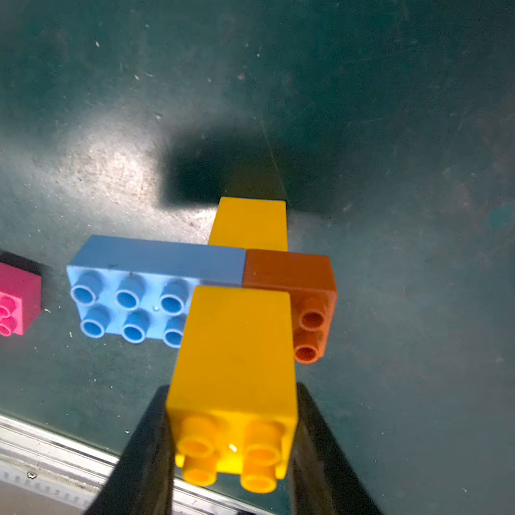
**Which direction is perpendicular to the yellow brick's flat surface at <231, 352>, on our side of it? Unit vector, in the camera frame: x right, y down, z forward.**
(0.09, -0.73, -0.68)

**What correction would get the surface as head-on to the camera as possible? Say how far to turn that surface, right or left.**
Turn it 3 degrees left

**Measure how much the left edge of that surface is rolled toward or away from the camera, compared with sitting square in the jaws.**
1 degree toward the camera

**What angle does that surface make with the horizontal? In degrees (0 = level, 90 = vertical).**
83 degrees

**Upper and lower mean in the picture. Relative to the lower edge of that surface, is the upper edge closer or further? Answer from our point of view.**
Further

